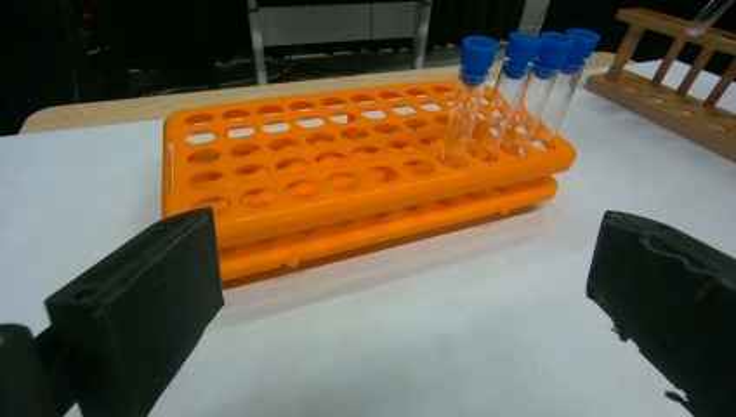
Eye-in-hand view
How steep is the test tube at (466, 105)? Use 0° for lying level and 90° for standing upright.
88°

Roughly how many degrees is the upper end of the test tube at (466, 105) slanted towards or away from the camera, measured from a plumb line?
2° towards the camera

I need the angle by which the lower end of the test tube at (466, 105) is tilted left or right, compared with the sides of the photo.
13° left

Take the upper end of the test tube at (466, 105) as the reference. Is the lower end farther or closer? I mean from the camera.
farther

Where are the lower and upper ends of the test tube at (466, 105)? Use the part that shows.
(451, 167) and (482, 36)

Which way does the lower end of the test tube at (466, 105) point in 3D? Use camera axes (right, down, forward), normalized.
[-0.04, 0.72, 0.69]

